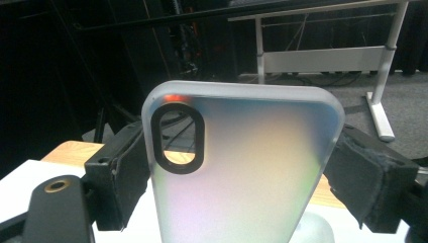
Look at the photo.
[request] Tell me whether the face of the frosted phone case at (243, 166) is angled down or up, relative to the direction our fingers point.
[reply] down
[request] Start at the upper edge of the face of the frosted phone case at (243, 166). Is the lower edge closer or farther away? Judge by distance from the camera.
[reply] farther away
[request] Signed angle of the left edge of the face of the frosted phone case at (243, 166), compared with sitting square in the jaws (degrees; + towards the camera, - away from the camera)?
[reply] 0
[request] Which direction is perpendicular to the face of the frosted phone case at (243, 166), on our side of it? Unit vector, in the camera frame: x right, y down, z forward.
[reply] (0.00, 0.49, -0.87)
